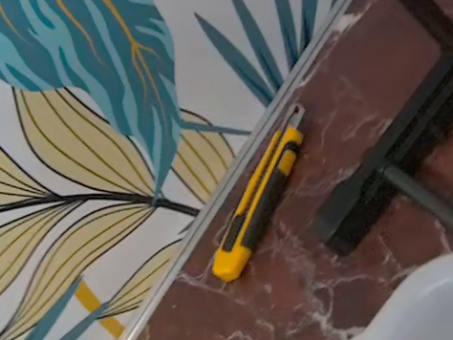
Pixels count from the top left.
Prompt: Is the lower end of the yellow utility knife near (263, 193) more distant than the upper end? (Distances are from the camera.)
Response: No.

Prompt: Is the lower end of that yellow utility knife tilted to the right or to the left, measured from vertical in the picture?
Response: Left.

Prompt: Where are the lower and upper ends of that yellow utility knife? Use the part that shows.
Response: (222, 279) and (304, 107)

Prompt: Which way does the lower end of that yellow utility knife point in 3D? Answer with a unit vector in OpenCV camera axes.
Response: (-0.45, 0.86, -0.24)

